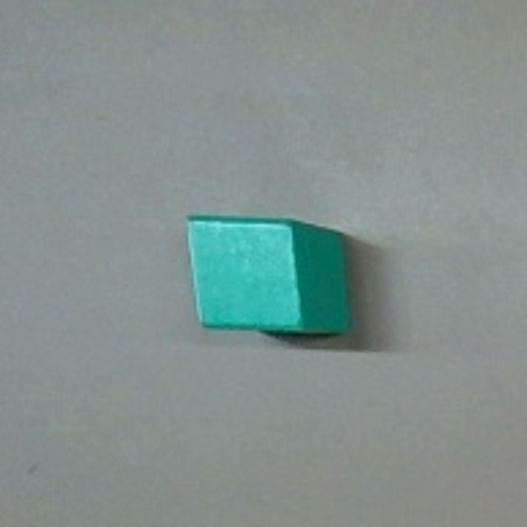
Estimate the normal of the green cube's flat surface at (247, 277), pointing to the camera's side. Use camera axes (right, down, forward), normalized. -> (-0.45, -0.06, -0.89)
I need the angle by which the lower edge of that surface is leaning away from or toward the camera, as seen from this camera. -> 3 deg toward the camera
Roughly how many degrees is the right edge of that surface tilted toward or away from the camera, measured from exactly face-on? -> 27 deg toward the camera
